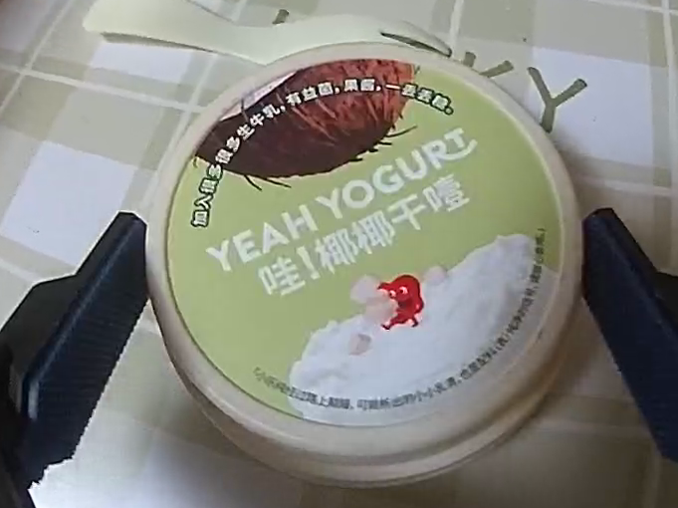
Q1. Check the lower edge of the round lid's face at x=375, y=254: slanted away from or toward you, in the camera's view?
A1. toward me

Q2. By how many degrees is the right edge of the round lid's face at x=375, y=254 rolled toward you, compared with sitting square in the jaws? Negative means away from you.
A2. 3

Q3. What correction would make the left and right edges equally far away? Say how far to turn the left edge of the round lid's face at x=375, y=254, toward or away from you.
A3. turn it 2° toward me

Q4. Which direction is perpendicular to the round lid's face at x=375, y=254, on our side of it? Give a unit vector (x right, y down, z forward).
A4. [-0.09, -0.33, -0.94]

